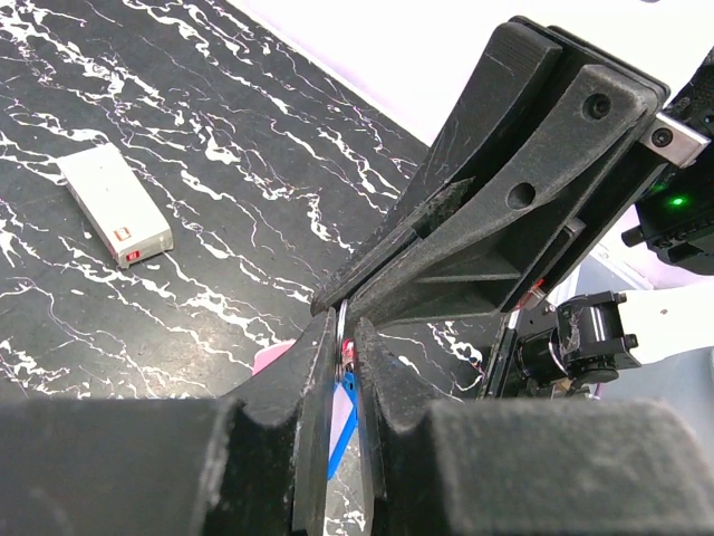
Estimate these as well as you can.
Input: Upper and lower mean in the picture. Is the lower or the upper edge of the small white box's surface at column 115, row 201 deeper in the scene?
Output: the upper edge
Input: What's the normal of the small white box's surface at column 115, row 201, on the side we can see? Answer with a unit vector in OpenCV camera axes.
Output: [0.37, -0.42, -0.83]
